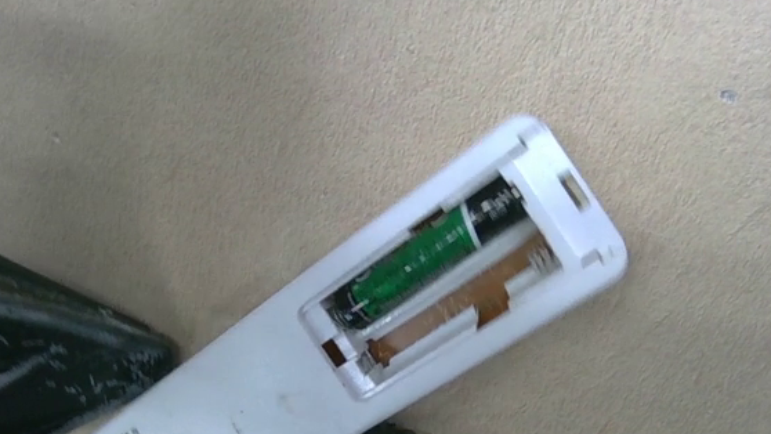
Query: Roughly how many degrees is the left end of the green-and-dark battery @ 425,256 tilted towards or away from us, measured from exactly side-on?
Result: away by 15 degrees
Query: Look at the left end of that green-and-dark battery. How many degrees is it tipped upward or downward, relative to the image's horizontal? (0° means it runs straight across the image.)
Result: down by 35 degrees
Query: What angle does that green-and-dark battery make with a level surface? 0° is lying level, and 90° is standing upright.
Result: 1 degree
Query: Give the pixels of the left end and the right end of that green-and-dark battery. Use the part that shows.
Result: 335,319 and 518,190
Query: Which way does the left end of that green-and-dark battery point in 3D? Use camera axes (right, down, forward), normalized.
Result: x=-0.78, y=0.57, z=0.26
